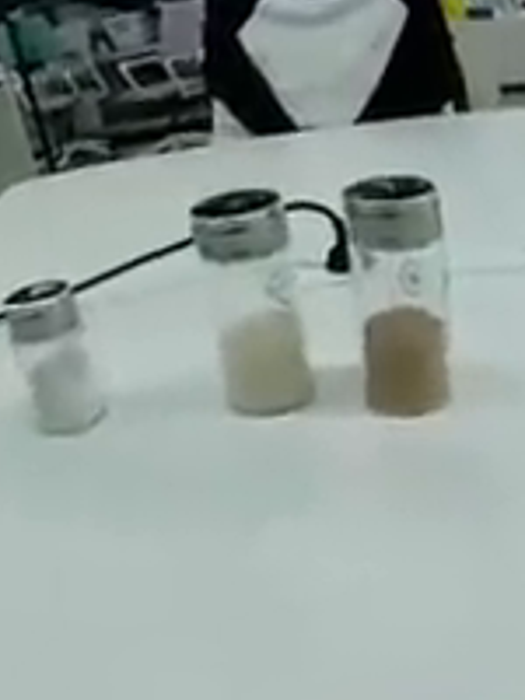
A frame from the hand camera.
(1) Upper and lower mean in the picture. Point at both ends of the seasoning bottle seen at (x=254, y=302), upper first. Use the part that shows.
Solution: (x=236, y=191) and (x=267, y=413)
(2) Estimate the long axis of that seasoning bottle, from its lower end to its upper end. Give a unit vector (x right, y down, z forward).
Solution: x=-0.11, y=-0.89, z=-0.44
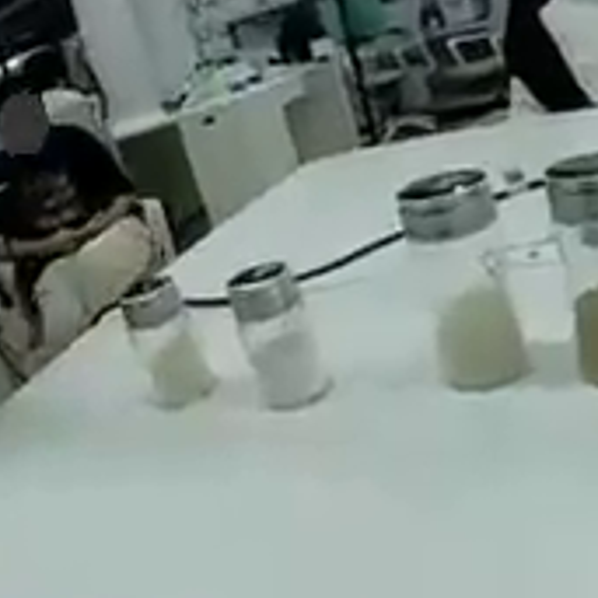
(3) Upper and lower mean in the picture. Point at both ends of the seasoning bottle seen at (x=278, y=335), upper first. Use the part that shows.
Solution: (x=256, y=265) and (x=300, y=405)
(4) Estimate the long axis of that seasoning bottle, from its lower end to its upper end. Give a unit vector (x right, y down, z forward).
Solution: x=-0.27, y=-0.92, z=-0.30
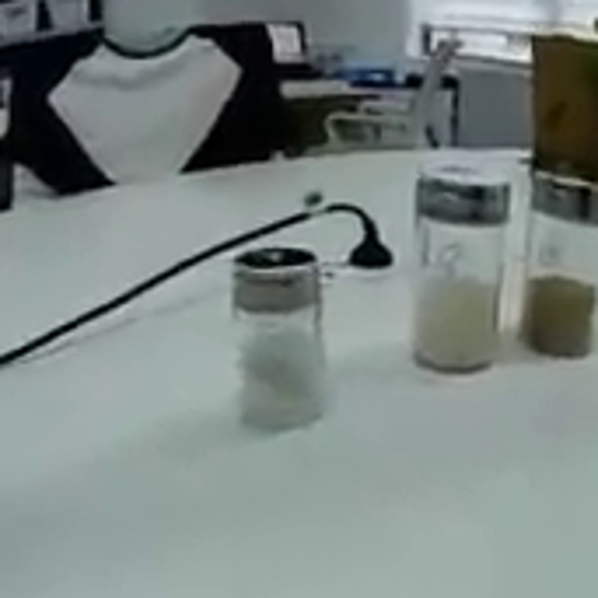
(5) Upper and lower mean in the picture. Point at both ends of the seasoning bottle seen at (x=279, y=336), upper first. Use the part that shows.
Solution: (x=273, y=246) and (x=285, y=427)
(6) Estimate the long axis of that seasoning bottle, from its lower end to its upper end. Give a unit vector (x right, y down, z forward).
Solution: x=-0.05, y=-0.94, z=-0.33
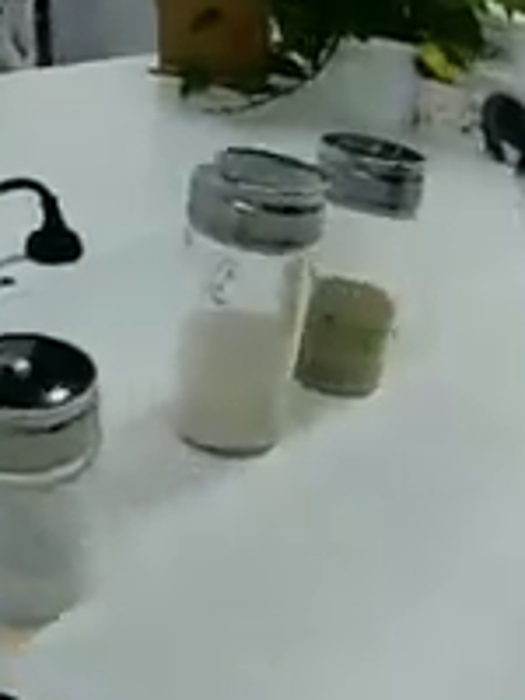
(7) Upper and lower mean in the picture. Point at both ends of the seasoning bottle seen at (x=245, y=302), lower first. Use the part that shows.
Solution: (x=223, y=453) and (x=260, y=152)
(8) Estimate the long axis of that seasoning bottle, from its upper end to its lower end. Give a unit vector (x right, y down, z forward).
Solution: x=-0.15, y=0.85, z=0.50
